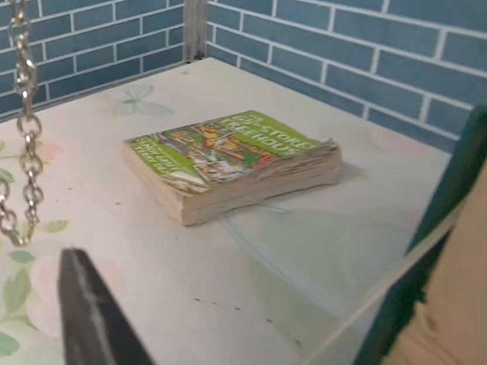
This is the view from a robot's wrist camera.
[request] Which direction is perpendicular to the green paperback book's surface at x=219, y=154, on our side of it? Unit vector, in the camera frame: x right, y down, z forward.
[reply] [0.11, -0.82, -0.56]
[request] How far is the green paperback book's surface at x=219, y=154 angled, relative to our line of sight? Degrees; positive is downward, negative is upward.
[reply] -59
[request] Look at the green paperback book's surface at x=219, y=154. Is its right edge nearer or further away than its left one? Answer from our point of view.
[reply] further away
